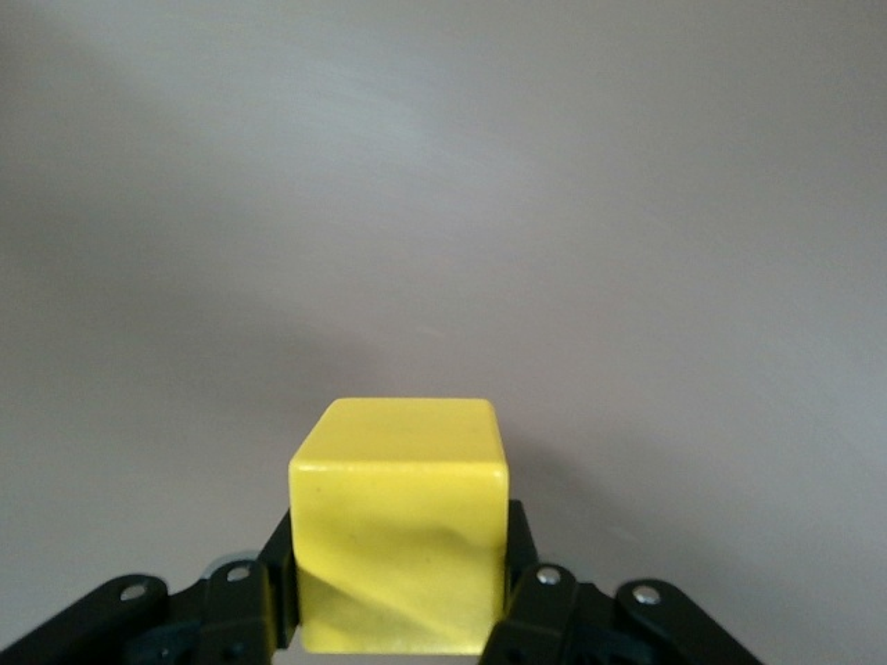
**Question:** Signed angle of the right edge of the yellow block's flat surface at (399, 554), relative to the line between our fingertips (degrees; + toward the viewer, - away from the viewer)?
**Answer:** 1

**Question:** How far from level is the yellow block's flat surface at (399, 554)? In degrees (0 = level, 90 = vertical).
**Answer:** 8°

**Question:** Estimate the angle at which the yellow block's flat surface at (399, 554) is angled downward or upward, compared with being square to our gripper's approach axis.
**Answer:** down by 1°

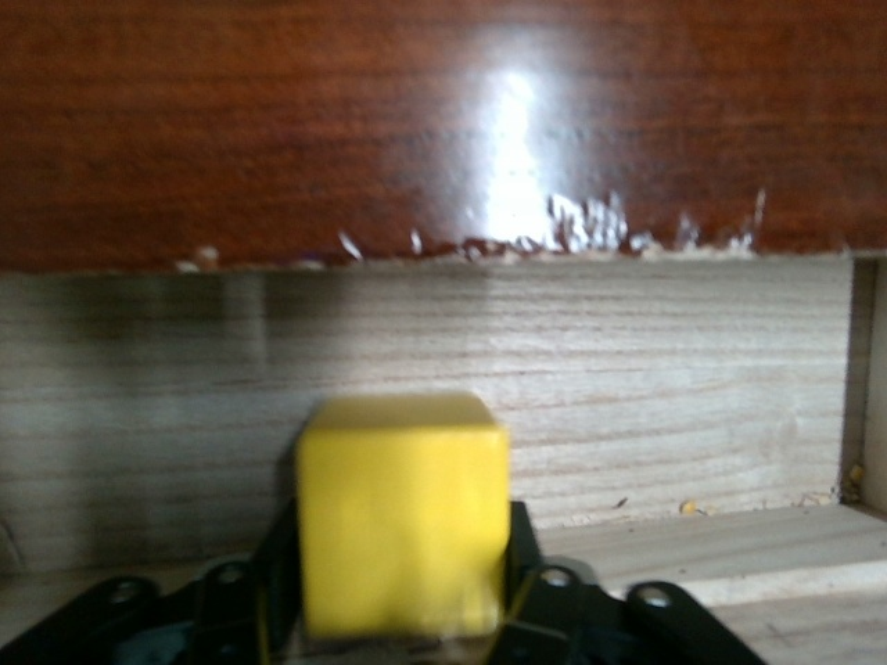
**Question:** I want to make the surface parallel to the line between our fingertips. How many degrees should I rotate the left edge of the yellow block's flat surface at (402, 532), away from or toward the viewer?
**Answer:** turn it away from the viewer by 3°

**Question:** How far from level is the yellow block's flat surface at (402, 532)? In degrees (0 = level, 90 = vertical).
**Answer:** 5°

